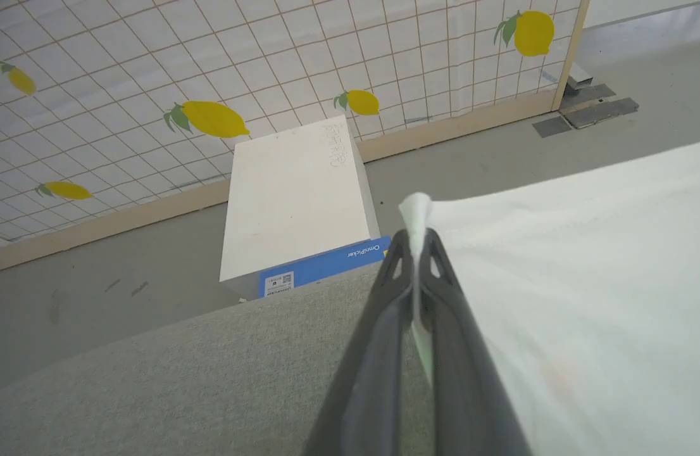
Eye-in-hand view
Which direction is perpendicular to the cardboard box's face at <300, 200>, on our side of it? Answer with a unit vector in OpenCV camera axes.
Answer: x=-0.28, y=-0.49, z=-0.83
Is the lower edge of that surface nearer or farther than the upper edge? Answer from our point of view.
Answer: Nearer
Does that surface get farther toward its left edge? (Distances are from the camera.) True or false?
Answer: True
